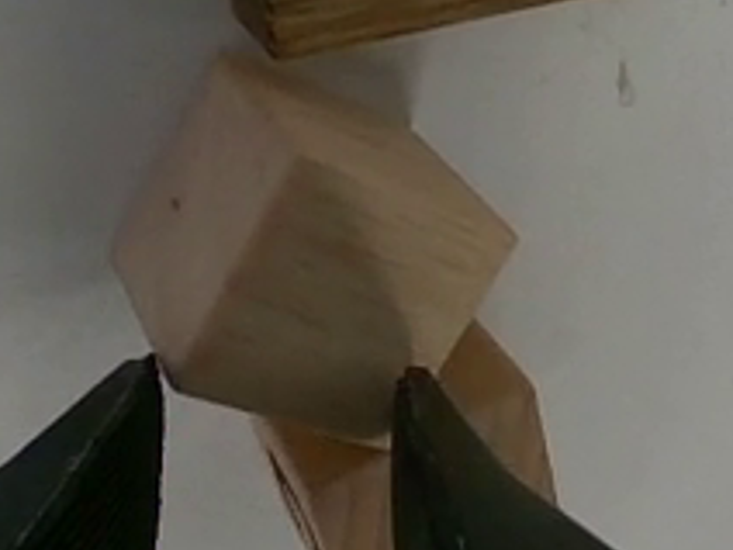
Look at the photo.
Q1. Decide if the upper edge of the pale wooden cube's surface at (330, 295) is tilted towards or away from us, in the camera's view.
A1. Towards us.

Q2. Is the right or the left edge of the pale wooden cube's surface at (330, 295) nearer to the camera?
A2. The left edge.

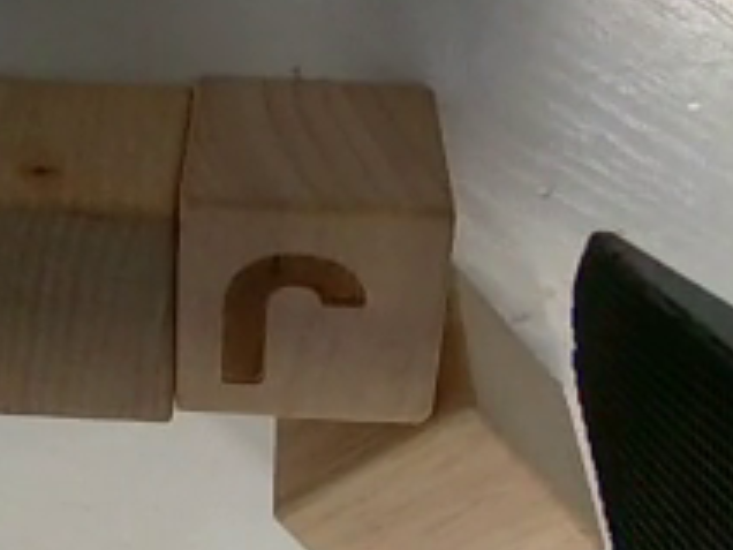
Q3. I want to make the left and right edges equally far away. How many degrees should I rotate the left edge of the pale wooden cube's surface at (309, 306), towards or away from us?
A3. Turn it away from us by 1 degree.

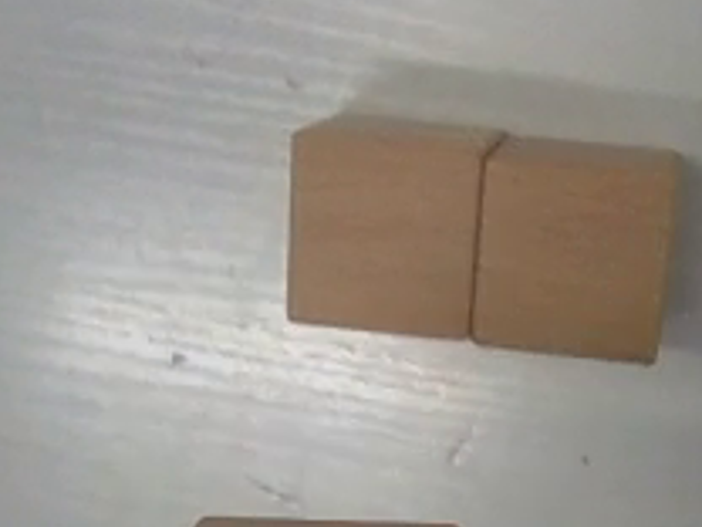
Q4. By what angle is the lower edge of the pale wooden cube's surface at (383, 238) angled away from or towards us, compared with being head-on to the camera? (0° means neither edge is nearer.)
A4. Away from us by 11 degrees.

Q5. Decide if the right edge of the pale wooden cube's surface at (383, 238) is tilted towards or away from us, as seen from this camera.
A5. Towards us.

